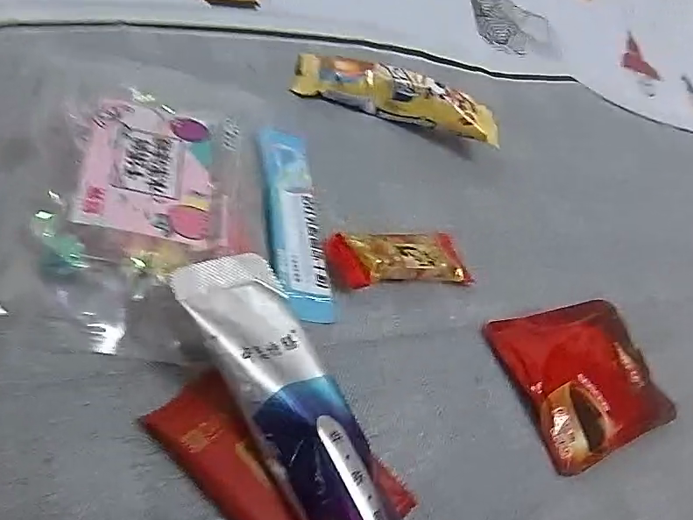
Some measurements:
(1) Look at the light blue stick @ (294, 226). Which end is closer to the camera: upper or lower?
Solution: The lower end.
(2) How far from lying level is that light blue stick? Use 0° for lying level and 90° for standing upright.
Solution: 0 degrees.
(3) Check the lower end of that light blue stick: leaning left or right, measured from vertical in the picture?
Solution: Right.
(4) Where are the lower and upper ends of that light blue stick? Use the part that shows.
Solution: (309, 326) and (277, 126)
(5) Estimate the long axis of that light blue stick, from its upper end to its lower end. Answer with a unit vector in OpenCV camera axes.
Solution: x=0.16, y=0.77, z=-0.62
